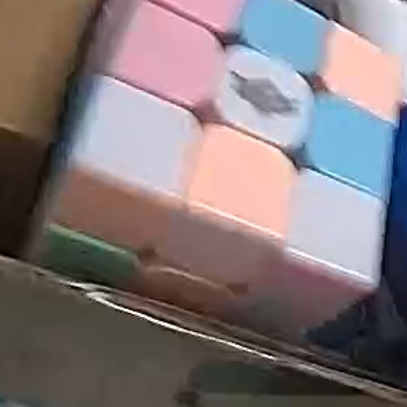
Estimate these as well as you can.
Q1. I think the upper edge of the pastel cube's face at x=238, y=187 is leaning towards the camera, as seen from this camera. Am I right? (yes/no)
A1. No

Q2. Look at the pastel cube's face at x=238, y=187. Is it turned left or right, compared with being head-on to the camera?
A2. Right

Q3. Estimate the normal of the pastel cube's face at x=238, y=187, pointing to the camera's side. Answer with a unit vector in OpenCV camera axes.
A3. x=0.40, y=-0.44, z=-0.80

